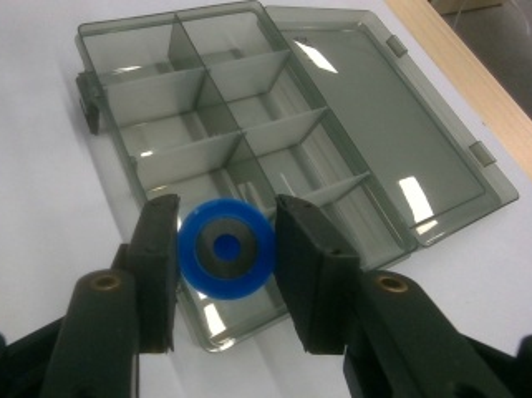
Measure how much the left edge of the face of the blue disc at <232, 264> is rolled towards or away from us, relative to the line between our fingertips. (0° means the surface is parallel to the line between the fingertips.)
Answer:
1° towards
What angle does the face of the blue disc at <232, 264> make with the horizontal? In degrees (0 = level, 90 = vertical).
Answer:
24°
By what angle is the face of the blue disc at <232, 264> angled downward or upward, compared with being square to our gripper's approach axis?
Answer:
20° up
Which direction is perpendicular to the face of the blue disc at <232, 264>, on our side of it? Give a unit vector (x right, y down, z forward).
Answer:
x=0.21, y=-0.04, z=-0.98
